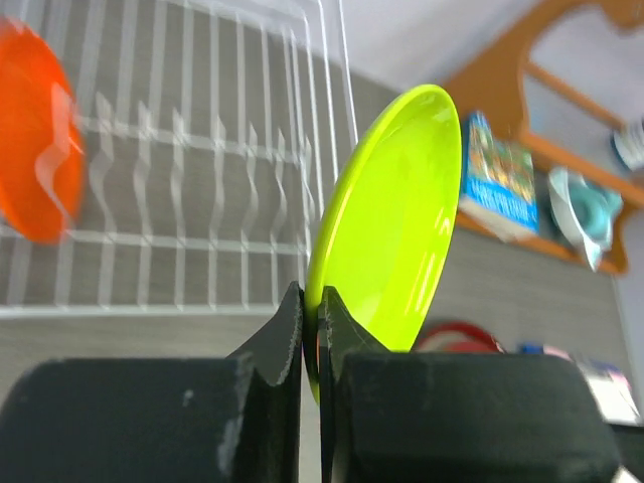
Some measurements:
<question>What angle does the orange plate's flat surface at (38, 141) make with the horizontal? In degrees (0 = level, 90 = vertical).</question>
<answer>71 degrees</answer>
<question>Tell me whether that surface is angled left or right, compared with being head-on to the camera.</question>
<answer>Right</answer>
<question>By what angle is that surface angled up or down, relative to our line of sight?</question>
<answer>7 degrees down</answer>
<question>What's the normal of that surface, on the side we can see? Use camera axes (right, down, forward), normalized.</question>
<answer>(0.99, 0.11, 0.11)</answer>
